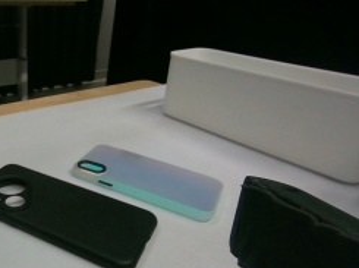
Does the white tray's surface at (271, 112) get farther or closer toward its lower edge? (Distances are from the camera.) farther
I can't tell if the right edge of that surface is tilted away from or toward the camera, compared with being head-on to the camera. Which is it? toward
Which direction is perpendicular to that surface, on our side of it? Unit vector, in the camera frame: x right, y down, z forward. (-0.56, 0.27, -0.79)
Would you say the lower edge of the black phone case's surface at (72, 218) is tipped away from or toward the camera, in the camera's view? toward
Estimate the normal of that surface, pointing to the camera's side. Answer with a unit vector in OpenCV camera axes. (0.22, -0.90, -0.37)
